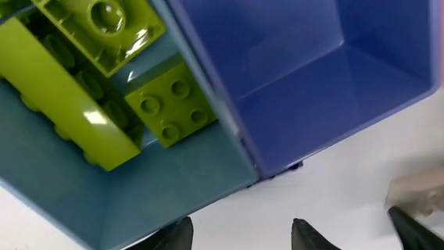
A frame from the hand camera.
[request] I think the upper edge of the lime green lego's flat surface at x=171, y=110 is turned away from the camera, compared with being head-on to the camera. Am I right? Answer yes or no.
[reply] No
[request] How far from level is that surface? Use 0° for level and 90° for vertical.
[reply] 1 degree
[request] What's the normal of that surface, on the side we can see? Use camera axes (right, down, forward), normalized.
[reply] [0.15, 0.44, -0.89]
